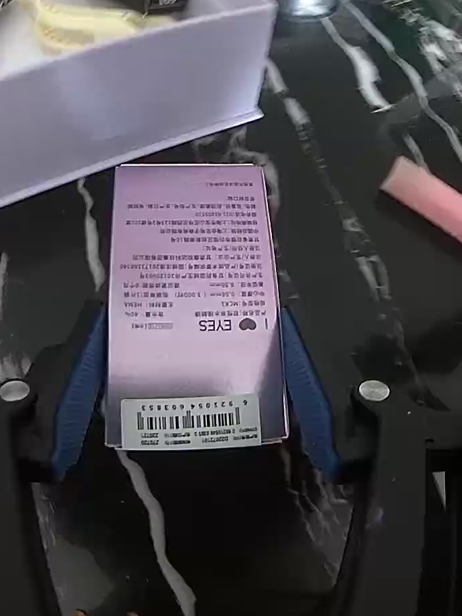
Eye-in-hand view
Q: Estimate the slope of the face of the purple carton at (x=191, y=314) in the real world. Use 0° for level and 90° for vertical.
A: 3°
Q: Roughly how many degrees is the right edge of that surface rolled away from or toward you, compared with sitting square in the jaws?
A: Away from me by 1°
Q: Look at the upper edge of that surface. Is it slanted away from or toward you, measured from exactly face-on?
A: Away from me
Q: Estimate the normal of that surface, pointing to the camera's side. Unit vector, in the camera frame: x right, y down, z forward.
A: [0.13, -0.25, -0.96]
